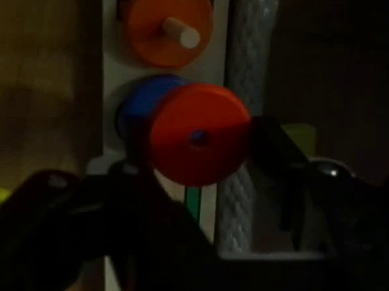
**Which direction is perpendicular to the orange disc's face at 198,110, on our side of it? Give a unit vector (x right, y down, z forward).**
x=0.21, y=0.36, z=-0.91

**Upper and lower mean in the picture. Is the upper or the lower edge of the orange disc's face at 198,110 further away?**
Lower.

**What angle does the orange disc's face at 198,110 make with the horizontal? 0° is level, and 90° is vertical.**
3°.

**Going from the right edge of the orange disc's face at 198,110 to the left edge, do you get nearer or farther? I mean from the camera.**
Nearer.

